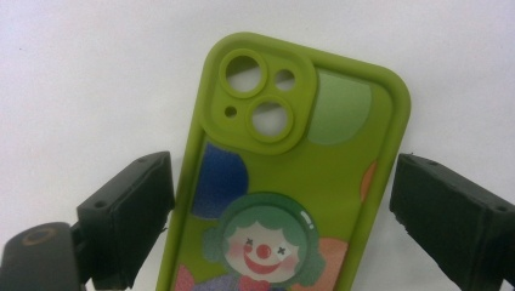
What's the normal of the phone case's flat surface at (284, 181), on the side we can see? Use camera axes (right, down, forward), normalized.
[-0.04, 0.14, -0.99]
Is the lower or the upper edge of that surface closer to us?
The upper edge.
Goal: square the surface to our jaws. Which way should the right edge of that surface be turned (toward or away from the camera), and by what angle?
Turn it 3° away from the camera.
